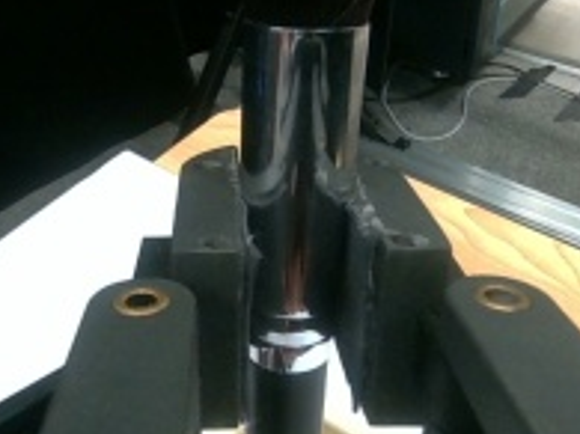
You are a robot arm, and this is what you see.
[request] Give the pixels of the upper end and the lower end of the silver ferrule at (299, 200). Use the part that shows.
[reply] (309, 25) and (290, 373)
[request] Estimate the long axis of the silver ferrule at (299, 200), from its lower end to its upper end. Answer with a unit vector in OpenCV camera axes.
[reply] [0.05, -0.97, -0.26]
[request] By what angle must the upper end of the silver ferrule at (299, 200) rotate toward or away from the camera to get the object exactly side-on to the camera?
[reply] turn it 14° away from the camera
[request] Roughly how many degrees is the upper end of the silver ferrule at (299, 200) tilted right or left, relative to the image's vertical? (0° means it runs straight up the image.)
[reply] 3° right
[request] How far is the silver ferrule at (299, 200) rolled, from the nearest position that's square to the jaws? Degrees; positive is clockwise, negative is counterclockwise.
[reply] 1
